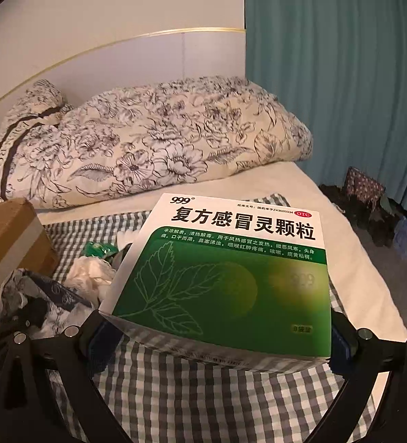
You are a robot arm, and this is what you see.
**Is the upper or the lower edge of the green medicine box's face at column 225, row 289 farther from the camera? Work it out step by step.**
Normal (right, down, forward): [-0.07, -0.67, -0.74]
Result: Upper.

